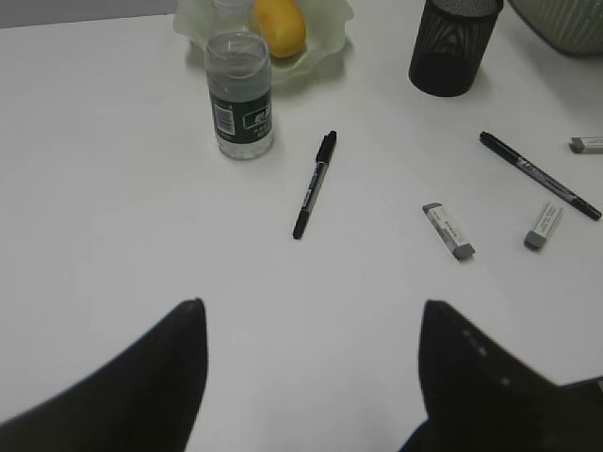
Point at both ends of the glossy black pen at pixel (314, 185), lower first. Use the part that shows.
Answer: (296, 239) and (333, 131)
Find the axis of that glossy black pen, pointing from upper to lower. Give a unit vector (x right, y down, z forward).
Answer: (-0.27, 0.80, -0.54)
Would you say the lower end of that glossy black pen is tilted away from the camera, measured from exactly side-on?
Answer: Nope.
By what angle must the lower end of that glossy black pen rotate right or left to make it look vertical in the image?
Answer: Turn it right by 19°.
